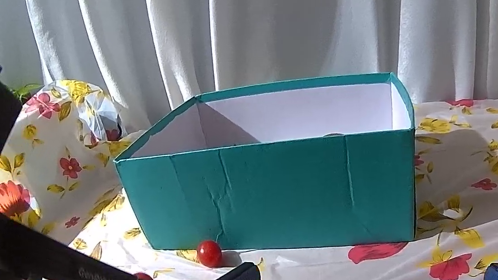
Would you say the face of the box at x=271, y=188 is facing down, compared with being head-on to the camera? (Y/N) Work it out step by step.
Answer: Normal (right, down, forward): x=-0.27, y=0.41, z=-0.87
Result: Y
